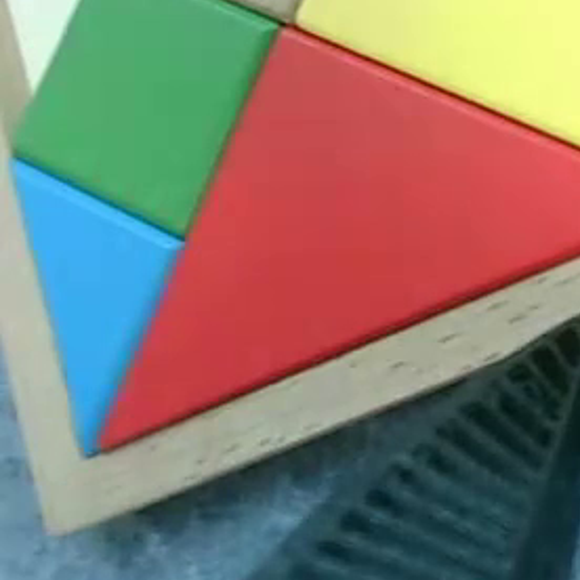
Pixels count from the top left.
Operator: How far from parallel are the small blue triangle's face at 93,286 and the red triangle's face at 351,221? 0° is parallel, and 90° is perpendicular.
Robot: 2°
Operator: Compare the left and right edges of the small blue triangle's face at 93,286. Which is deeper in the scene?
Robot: the left edge
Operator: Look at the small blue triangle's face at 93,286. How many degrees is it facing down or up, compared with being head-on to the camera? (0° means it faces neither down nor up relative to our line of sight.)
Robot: down by 1°
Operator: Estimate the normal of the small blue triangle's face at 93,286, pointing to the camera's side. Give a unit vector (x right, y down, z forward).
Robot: [-0.53, 0.03, -0.85]
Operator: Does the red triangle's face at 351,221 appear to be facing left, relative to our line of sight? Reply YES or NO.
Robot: YES
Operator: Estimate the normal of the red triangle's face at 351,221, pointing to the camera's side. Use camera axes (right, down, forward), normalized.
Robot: [-0.51, 0.04, -0.86]
